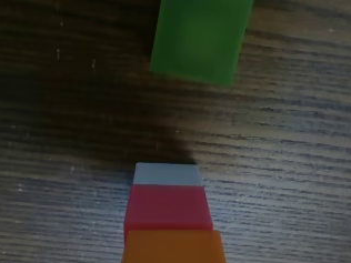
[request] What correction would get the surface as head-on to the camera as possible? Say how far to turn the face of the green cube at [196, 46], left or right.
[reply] turn it 1° right
